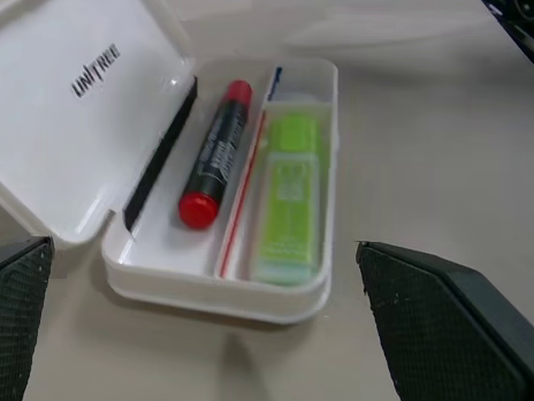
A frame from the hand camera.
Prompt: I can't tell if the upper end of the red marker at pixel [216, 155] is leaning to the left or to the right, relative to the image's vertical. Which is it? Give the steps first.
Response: Ends: upper [242, 80]; lower [191, 227]
Result: to the right

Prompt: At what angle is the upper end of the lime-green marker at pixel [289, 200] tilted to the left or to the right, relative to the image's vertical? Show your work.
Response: Ends: upper [293, 113]; lower [283, 284]
Result: 3 degrees to the right

